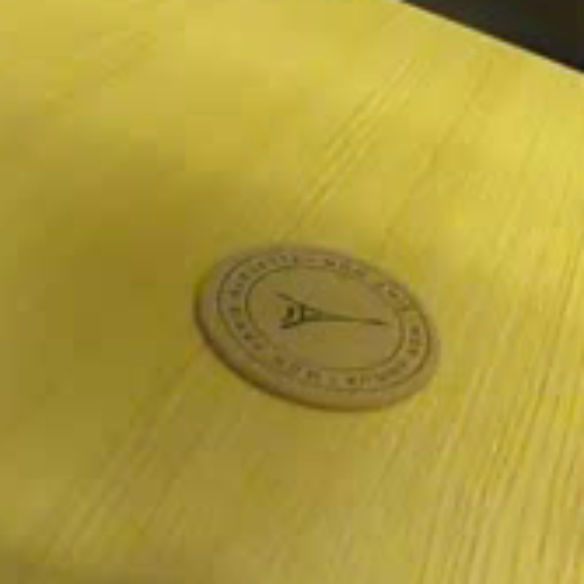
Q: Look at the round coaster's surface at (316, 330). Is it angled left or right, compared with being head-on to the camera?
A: Right.
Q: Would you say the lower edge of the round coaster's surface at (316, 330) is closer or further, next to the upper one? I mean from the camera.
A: Closer.
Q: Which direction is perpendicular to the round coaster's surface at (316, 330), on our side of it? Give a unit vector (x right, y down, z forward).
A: (0.24, -0.77, -0.60)
